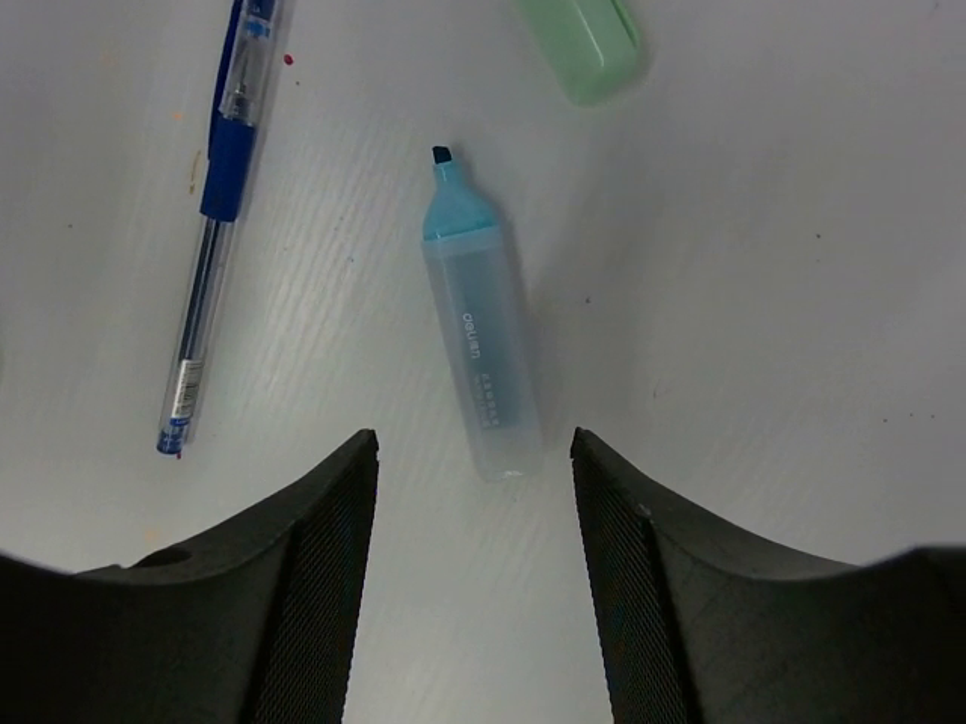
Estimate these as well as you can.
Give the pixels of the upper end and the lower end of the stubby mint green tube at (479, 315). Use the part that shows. (442, 146) and (514, 477)
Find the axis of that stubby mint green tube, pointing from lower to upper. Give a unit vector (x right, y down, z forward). x=-0.20, y=-0.93, z=-0.30
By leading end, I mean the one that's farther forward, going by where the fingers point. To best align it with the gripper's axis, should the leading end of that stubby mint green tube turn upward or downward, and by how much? turn it 59° downward
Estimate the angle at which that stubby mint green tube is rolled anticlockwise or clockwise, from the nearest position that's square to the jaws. 13° anticlockwise
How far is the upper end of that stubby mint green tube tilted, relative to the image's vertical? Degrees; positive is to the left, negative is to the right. 12
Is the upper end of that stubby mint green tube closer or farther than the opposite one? closer
